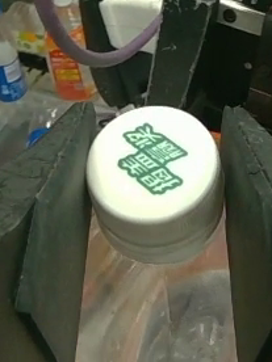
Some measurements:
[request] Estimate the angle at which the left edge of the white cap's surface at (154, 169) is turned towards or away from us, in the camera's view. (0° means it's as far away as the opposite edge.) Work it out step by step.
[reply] Normal (right, down, forward): [-0.12, -0.39, -0.91]
Result: Away by 6°
